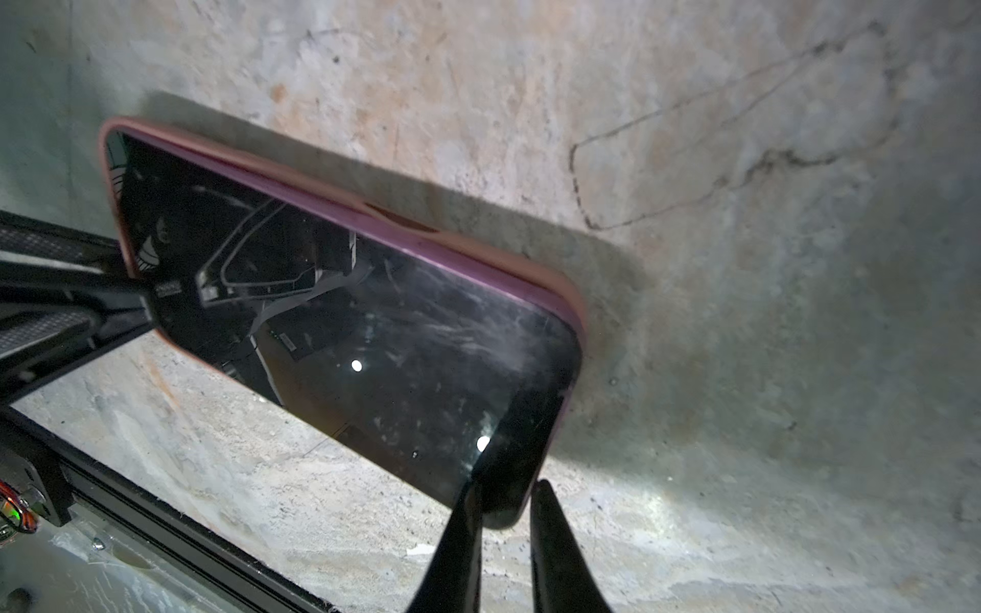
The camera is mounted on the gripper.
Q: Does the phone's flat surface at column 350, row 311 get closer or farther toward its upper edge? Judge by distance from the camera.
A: closer
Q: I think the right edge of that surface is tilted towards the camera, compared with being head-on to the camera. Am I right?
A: yep
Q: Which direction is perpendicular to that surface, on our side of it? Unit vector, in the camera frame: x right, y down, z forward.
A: x=-0.37, y=0.35, z=-0.86
